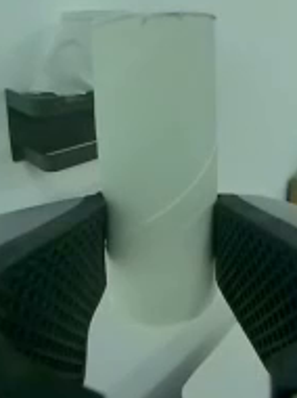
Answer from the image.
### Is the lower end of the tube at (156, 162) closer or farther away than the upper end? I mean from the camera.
Farther away.

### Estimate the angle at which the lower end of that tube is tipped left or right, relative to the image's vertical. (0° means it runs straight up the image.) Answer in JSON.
{"direction": "right", "degrees": 3}

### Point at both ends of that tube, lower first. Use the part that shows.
(165, 325) and (148, 14)

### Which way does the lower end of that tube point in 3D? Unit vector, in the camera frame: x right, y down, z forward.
x=0.06, y=0.88, z=0.46

